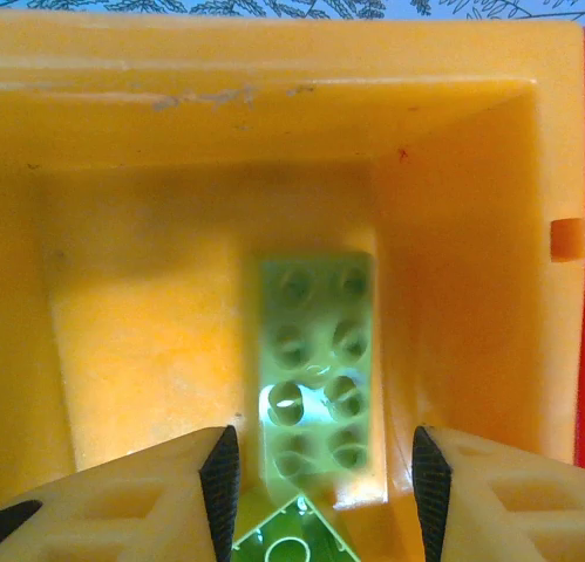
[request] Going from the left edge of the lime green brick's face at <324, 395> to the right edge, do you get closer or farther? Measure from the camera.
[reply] Farther
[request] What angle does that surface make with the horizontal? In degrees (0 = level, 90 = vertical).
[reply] 0 deg
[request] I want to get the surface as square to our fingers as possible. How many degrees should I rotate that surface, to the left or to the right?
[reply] Turn it to the left by 13 deg
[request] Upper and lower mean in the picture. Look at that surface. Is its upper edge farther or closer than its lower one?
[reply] Closer
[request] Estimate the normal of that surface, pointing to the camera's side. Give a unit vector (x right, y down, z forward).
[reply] (0.15, 0.14, -0.98)
